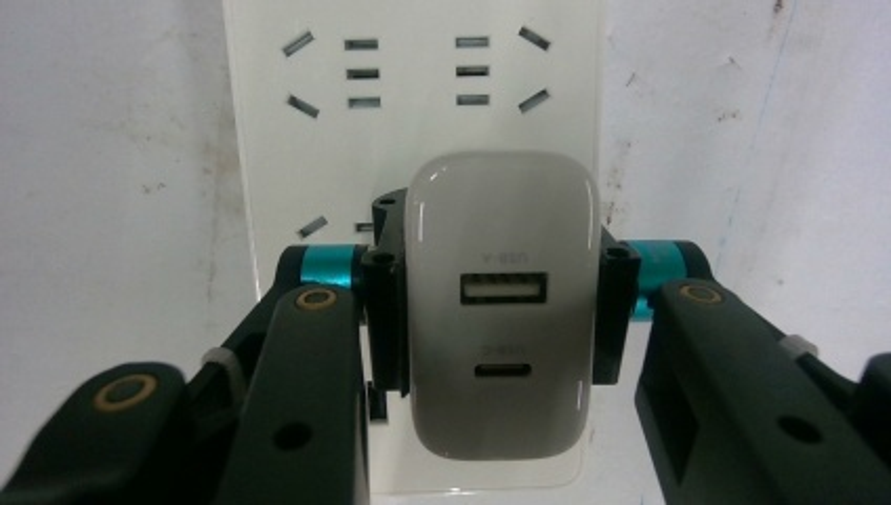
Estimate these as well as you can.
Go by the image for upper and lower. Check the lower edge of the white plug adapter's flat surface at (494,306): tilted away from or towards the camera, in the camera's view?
Away
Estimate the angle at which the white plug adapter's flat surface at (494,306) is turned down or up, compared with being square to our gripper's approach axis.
Up by 7°
